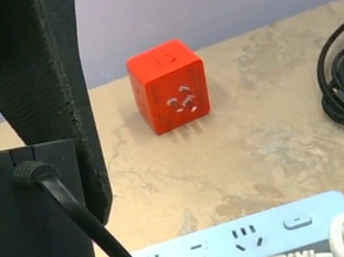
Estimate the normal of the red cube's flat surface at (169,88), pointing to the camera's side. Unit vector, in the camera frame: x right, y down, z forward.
x=0.35, y=0.45, z=-0.83
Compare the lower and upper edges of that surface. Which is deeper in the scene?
lower
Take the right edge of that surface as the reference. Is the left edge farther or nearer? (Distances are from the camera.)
nearer
